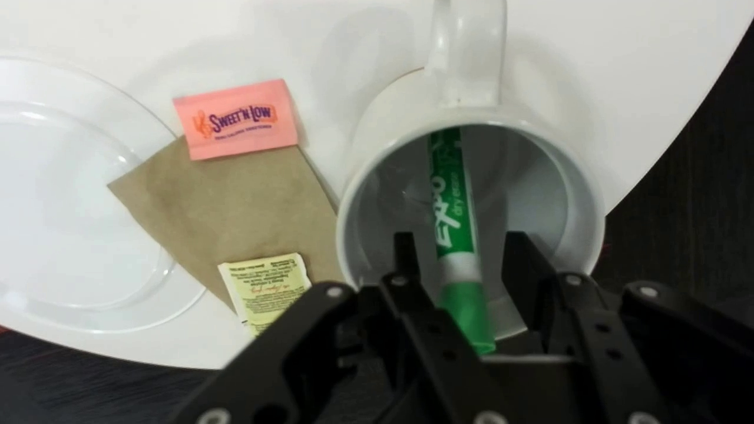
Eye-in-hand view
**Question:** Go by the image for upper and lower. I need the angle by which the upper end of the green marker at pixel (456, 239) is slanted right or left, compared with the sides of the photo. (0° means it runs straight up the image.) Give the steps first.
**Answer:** Ends: upper (440, 130); lower (473, 354)
Result: 8 deg left

